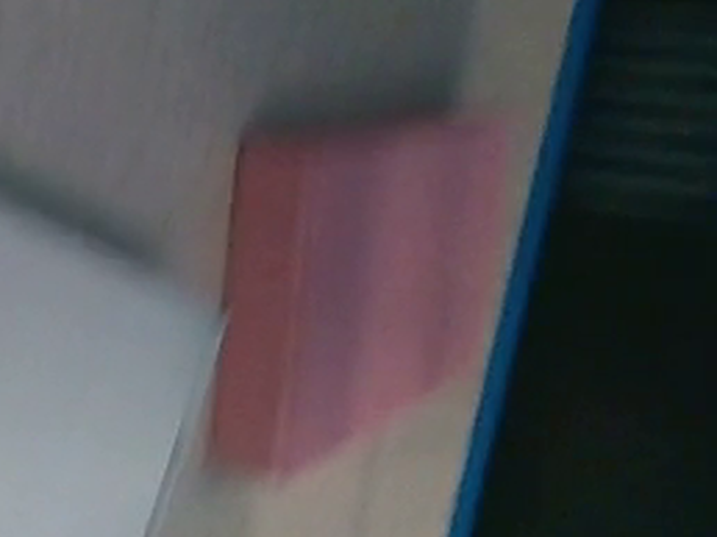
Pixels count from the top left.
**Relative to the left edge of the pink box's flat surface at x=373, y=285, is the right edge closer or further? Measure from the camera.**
Further.

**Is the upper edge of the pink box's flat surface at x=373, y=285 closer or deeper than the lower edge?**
Closer.

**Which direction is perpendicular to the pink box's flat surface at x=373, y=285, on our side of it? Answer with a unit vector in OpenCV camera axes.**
x=0.90, y=0.20, z=-0.38

